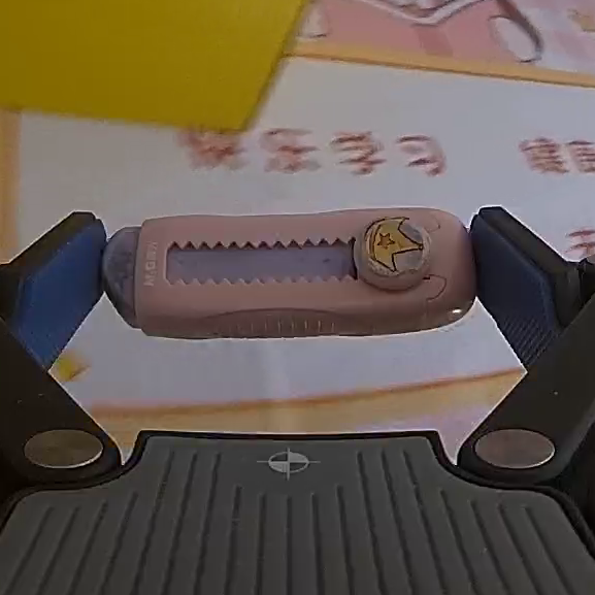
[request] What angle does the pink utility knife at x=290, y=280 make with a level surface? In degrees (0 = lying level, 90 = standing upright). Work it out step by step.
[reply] Ends: right x=477, y=265; left x=102, y=285
Axis, left to right (right, down, forward): x=1.00, y=-0.06, z=0.04
Up: x=0.35, y=-0.49, z=-0.80
Result: 21 degrees
